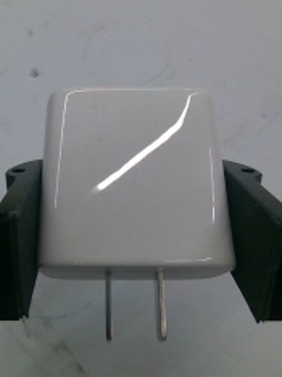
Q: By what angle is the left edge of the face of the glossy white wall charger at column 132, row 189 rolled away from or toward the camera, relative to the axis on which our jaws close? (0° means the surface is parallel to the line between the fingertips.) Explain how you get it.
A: Normal (right, down, forward): [0.09, -0.33, -0.94]
Line between the fingertips: [0.99, 0.00, 0.12]
Result: away by 2°
